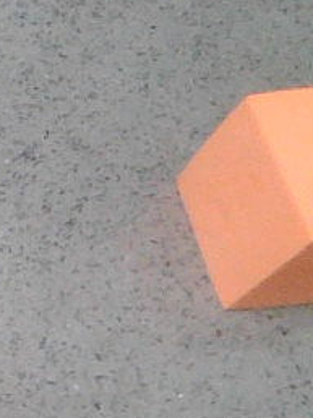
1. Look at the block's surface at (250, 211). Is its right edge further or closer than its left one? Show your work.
Normal (right, down, forward): [-0.88, 0.09, -0.46]
Result: Closer
